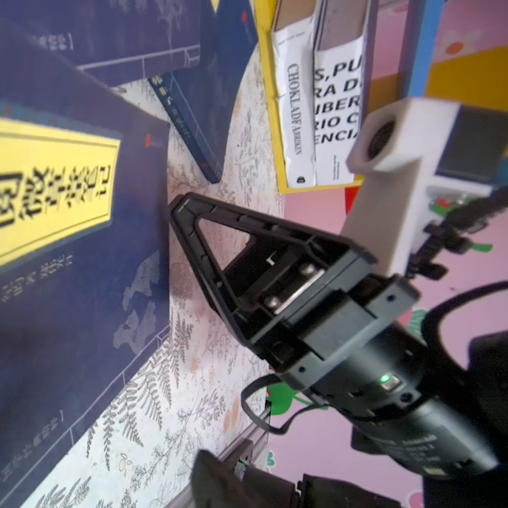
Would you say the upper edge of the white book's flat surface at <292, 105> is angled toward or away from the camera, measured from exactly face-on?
Toward
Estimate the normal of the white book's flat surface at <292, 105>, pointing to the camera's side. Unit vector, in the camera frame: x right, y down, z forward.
(-0.21, 0.83, -0.51)
